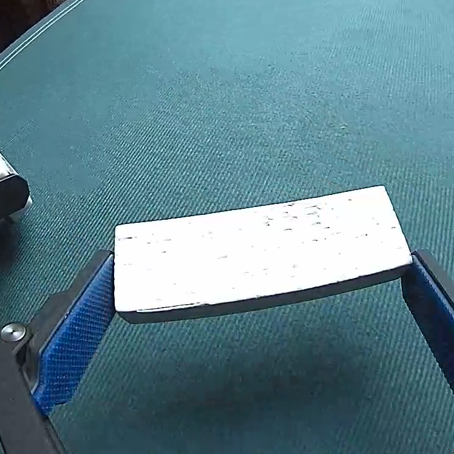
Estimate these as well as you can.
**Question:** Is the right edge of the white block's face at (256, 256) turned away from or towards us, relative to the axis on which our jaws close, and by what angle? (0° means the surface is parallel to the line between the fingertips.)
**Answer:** 1 deg towards us

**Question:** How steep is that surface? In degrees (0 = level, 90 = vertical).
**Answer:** 7 deg

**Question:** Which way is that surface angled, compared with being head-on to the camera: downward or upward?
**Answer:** upward

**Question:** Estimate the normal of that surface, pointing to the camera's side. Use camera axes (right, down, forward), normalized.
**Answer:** [-0.09, -0.50, -0.86]

